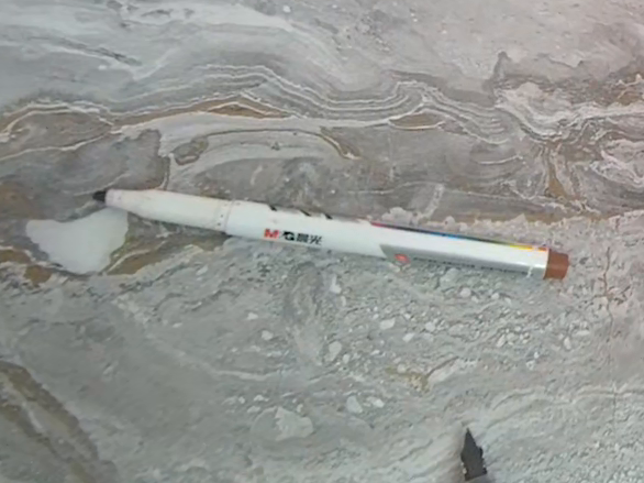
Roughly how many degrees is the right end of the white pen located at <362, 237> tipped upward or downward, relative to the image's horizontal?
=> 8 degrees down.
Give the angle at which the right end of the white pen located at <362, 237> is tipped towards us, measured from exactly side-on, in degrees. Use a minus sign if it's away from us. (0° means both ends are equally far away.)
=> 5
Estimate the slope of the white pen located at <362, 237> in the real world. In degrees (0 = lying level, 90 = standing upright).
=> 1 degree.
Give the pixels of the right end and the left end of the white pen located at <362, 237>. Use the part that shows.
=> <567, 266> and <94, 198>
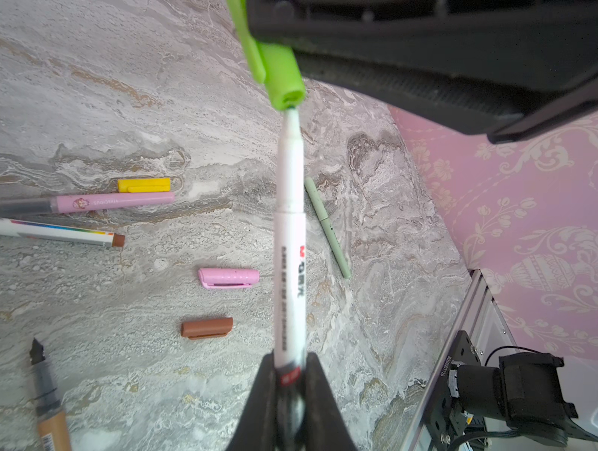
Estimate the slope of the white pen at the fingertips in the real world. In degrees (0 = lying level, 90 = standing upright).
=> 19 degrees.
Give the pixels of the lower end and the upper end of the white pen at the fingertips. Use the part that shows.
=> <290, 449> and <290, 108>
